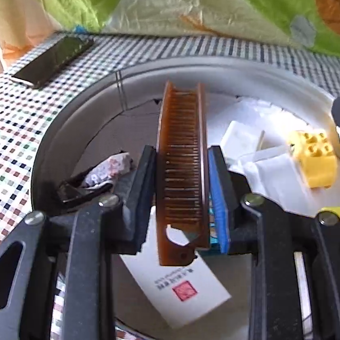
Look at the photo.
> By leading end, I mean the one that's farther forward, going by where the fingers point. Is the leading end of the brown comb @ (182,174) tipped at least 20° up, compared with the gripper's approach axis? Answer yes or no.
yes
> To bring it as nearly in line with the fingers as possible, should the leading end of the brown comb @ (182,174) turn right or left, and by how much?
turn it left by 1°
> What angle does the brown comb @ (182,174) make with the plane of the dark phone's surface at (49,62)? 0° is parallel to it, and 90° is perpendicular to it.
14°
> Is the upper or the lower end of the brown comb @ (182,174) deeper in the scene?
the upper end
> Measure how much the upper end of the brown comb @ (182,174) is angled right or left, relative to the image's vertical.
0°
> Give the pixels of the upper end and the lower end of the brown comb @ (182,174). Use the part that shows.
(182,82) and (181,266)
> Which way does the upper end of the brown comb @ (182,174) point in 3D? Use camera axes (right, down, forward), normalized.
[0.03, -0.93, 0.35]
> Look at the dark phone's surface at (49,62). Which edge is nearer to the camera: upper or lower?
the lower edge
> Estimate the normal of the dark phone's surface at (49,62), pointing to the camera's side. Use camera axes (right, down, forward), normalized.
[-0.01, -0.57, -0.82]
